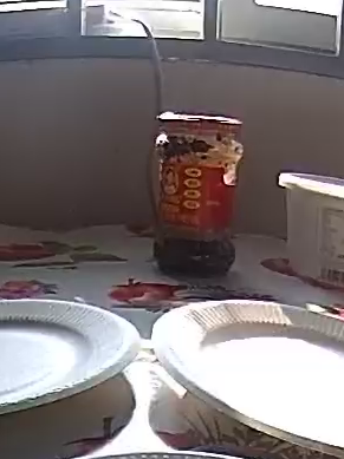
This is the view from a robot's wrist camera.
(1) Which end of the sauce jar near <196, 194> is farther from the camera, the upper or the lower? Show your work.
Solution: Ends: upper <197, 113>; lower <194, 276>
Axis, lower to upper (right, down, forward): x=0.02, y=-0.98, z=-0.19
Result: lower
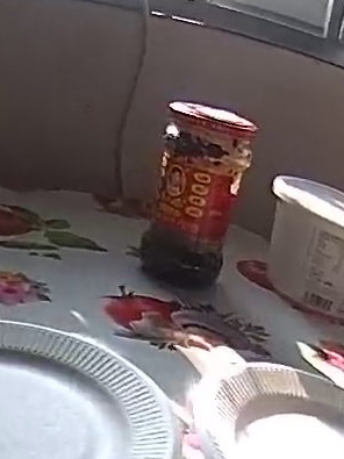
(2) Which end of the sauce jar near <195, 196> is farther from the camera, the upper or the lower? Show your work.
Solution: Ends: upper <216, 107>; lower <172, 285>
Axis, lower to upper (right, down, forward): x=0.25, y=-0.92, z=-0.29
Result: lower
